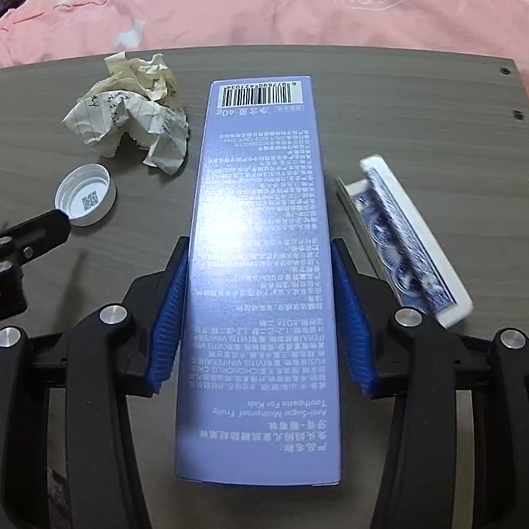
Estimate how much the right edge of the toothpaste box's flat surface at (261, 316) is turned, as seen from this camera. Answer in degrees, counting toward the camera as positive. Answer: 6
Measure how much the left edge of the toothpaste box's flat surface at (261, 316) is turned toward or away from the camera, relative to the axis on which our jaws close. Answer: away from the camera by 6 degrees
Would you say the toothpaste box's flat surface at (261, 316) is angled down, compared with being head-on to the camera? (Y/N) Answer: N
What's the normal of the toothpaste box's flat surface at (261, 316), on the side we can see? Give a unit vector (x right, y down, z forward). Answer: (-0.09, -0.39, -0.92)
